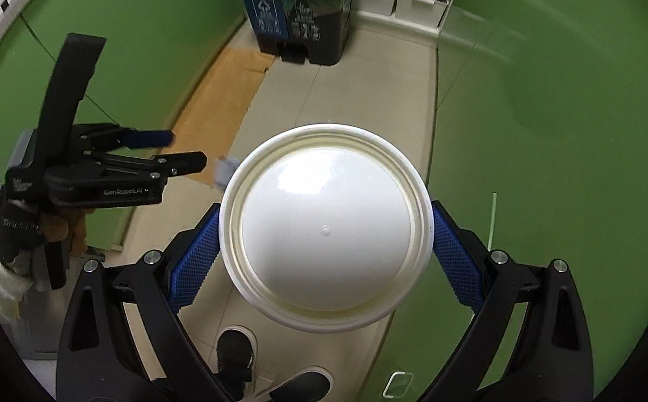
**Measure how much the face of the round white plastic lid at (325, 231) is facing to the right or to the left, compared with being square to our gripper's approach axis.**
To the left by 1 degree

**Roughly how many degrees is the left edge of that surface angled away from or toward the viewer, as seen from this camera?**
0 degrees

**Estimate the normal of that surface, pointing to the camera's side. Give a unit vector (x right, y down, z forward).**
(-0.01, -0.10, -1.00)

